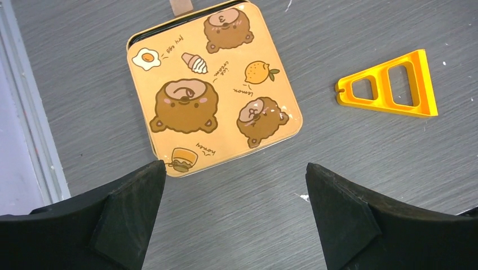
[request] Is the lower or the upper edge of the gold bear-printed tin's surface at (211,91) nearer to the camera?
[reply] Lower
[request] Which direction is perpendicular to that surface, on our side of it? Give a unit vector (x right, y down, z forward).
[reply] [-0.03, -0.10, -0.99]
